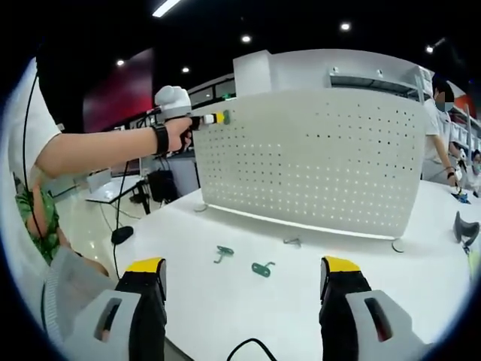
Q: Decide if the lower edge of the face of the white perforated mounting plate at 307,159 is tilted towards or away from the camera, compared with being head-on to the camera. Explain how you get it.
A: Normal (right, down, forward): (-0.54, 0.31, -0.79)
Result: away from the camera
